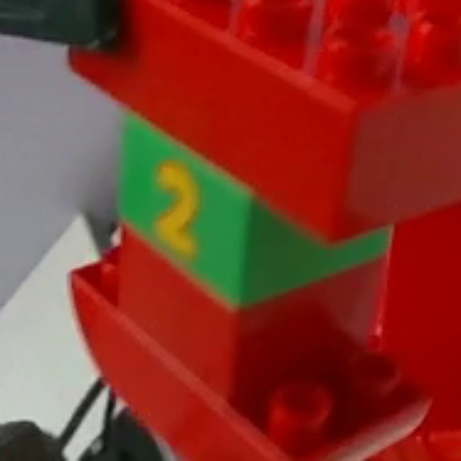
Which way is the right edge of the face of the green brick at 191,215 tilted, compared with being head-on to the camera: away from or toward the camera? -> toward
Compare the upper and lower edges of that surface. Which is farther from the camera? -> the lower edge
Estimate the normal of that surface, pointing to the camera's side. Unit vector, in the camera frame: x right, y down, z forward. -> x=-0.78, y=0.24, z=-0.57
